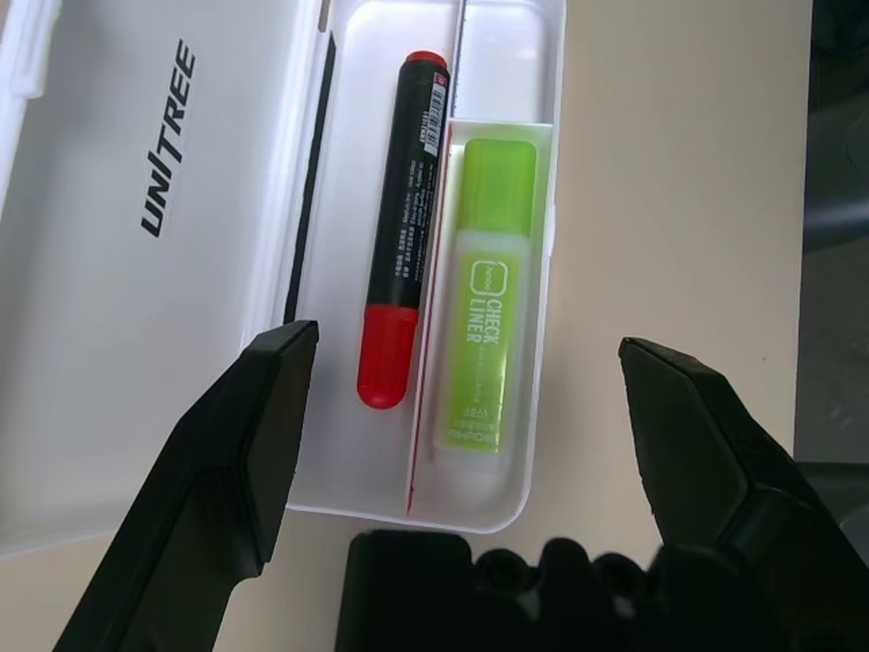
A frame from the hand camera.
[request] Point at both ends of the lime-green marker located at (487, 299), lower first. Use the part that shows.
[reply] (473, 452) and (500, 140)
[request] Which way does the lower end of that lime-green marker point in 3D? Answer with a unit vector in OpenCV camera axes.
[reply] x=-0.10, y=0.98, z=-0.15
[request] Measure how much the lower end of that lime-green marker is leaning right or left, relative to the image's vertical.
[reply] Left by 5 deg.
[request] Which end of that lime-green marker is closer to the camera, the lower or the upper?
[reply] Lower.
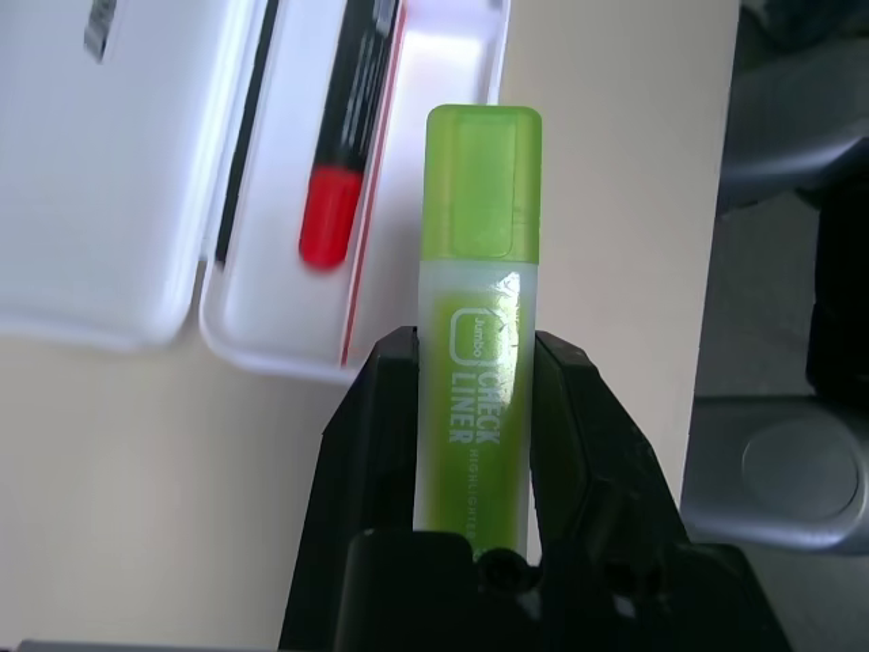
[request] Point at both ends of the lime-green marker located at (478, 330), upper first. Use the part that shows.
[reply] (488, 107) and (468, 552)
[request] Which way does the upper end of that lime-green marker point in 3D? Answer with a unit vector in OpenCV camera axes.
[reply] x=0.05, y=-1.00, z=0.04
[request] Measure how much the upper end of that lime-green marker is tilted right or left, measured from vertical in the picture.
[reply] Right by 3 deg.
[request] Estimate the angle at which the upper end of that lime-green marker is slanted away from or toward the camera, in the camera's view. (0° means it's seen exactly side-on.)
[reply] Away by 2 deg.
